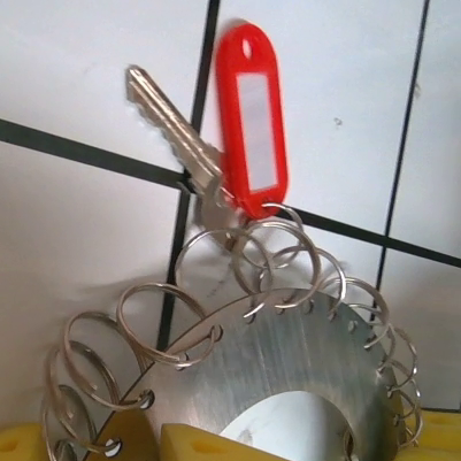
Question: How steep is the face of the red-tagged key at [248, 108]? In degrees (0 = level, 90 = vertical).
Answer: 2°.

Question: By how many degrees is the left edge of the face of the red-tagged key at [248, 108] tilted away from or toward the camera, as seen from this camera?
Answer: 52° toward.

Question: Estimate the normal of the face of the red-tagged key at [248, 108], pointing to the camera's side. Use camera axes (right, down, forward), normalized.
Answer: (0.77, 0.04, -0.64)

